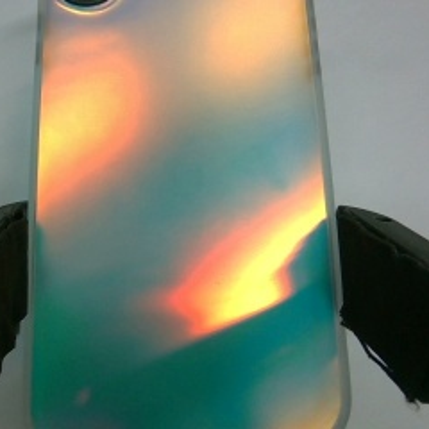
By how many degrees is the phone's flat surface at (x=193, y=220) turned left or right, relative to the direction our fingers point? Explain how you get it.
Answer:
Normal (right, down, forward): x=0.21, y=-0.19, z=-0.96
Fingers: x=-0.17, y=-0.32, z=0.93
Result: 2 degrees right.
